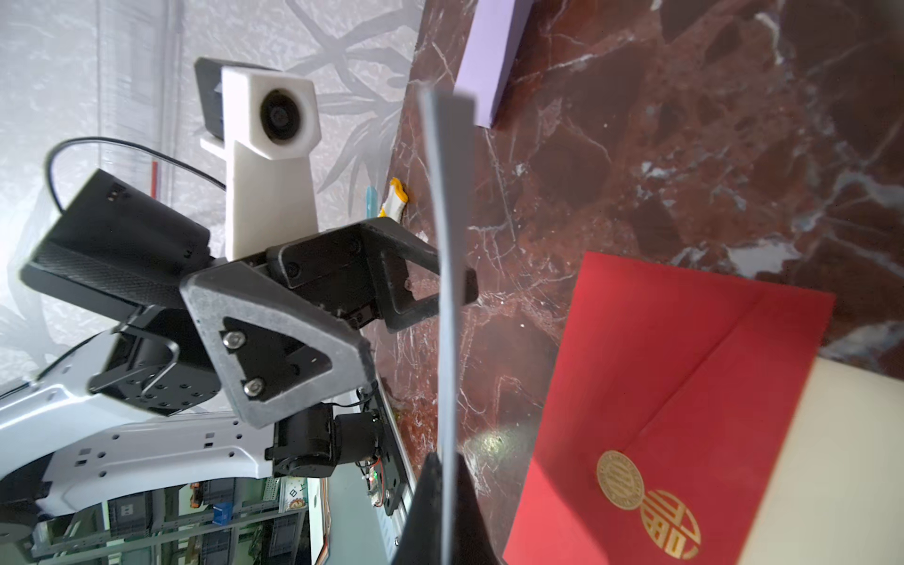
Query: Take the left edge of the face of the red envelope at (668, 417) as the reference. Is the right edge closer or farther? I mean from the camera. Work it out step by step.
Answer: Normal (right, down, forward): x=-0.86, y=-0.13, z=-0.50
Result: closer
